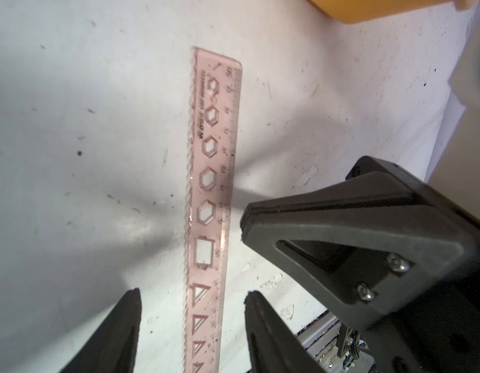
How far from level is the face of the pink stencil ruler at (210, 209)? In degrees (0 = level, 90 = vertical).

0 deg

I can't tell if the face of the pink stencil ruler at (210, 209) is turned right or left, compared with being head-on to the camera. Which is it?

right

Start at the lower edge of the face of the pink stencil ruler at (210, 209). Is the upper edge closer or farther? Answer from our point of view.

closer

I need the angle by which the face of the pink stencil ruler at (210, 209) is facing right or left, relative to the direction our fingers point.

35 deg right

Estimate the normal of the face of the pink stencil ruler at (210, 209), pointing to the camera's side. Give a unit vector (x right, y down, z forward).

x=0.72, y=0.22, z=-0.66

